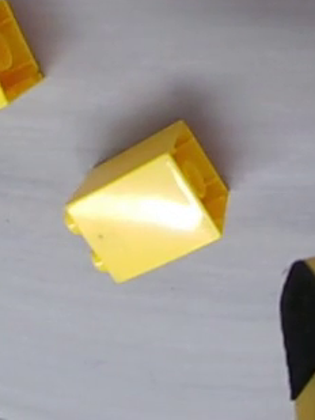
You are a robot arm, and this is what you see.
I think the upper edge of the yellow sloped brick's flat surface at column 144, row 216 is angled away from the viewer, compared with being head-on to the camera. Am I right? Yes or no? no
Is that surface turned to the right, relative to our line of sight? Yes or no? no
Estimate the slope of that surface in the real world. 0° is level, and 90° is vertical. 1 degree
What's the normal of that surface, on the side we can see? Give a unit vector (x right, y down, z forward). [-0.16, 0.44, -0.88]
